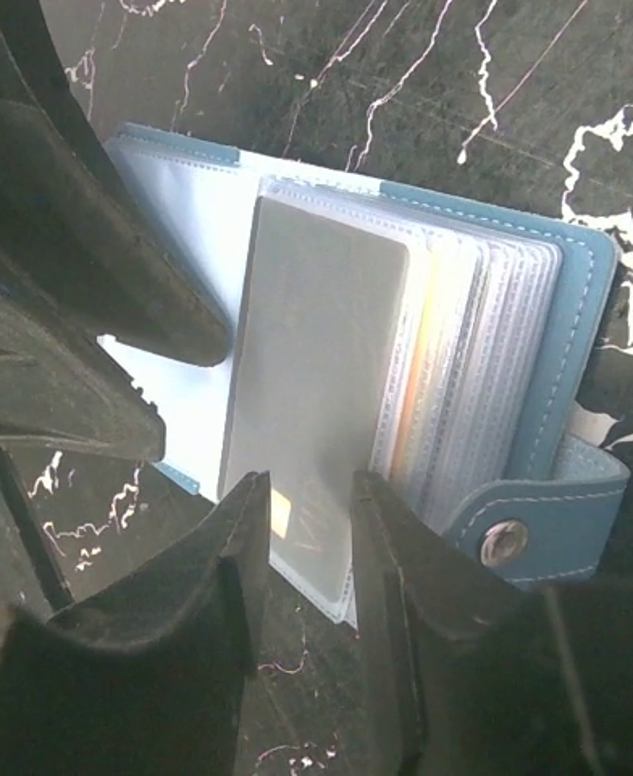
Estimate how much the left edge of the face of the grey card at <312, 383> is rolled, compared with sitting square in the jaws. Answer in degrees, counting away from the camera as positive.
49
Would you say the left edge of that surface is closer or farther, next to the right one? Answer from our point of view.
farther
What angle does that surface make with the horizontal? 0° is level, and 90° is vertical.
7 degrees
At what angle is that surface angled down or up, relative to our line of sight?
11 degrees down
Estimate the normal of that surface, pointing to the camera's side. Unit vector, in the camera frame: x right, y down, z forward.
(-0.75, 0.13, -0.65)
